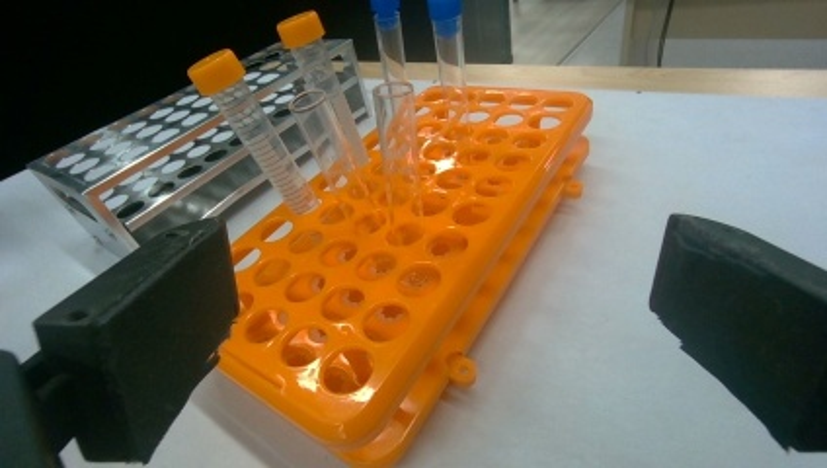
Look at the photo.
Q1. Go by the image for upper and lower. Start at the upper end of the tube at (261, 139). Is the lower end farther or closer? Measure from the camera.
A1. Farther

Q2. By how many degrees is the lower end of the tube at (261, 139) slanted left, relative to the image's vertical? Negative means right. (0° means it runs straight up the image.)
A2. -33

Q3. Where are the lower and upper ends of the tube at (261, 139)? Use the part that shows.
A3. (308, 212) and (207, 57)

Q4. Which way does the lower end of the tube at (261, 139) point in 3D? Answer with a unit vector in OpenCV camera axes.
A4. [0.31, 0.68, 0.66]

